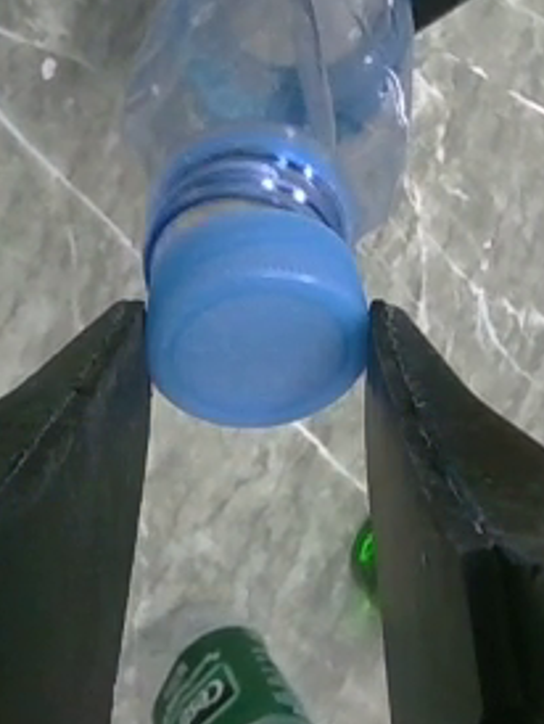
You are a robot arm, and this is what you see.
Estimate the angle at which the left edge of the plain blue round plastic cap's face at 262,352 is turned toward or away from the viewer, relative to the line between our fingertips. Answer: 8 deg toward the viewer
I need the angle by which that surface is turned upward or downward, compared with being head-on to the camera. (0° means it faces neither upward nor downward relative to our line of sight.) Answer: 39 deg downward
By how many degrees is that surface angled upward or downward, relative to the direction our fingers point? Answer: 19 deg upward
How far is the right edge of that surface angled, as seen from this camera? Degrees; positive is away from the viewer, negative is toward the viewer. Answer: 8
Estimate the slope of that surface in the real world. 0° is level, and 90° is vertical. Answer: 22 deg
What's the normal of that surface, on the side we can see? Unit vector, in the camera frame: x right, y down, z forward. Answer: [0.11, 0.64, -0.76]
